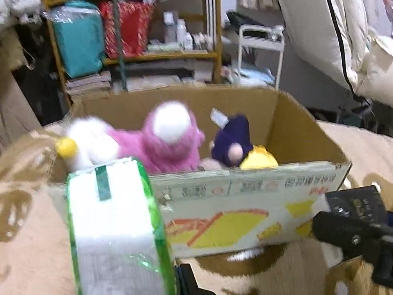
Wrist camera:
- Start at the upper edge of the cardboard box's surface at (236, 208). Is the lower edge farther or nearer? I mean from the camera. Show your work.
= Normal (right, down, forward): (0.23, 0.58, -0.78)
Result: Farther
